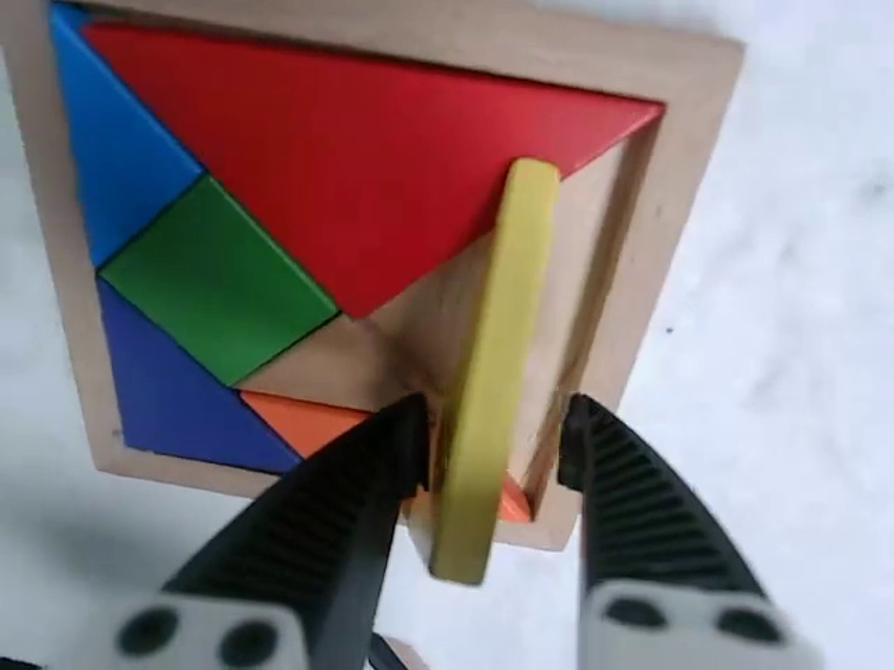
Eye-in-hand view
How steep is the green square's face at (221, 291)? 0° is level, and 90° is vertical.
1 deg
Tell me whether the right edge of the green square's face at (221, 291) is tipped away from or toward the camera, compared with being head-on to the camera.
toward the camera
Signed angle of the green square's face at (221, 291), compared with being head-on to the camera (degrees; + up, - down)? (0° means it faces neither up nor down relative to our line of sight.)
-31
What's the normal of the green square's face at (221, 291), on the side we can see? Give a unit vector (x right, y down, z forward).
x=-0.11, y=0.53, z=-0.84
